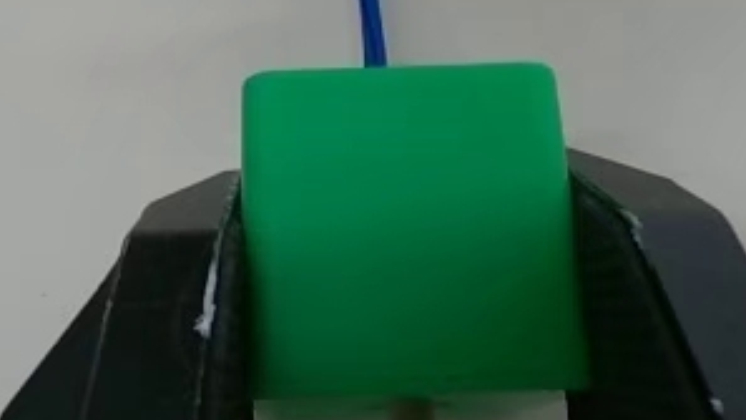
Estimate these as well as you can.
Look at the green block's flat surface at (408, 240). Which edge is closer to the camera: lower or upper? Lower.
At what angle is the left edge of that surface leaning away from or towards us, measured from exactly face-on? Towards by 2°.
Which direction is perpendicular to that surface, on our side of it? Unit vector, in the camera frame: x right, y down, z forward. (0.01, -0.27, -0.96)
